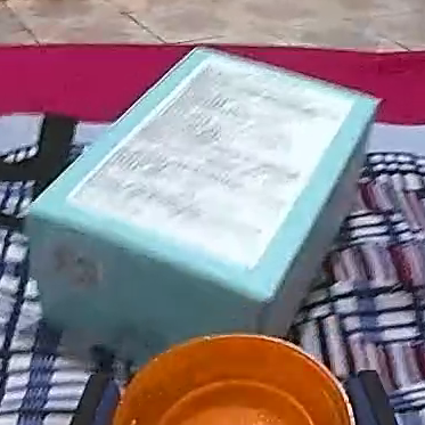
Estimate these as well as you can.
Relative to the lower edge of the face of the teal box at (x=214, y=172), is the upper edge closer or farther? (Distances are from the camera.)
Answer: Farther
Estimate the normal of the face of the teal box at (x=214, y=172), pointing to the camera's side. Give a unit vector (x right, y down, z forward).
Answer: (0.06, -0.75, -0.66)
